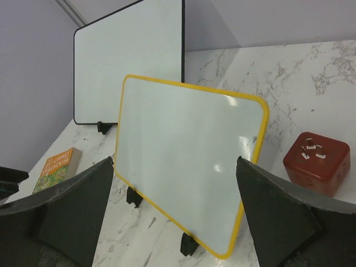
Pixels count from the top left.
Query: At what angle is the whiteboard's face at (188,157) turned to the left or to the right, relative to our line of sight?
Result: 43 deg to the left.
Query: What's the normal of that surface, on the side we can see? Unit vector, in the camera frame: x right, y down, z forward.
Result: x=-0.71, y=0.02, z=-0.70
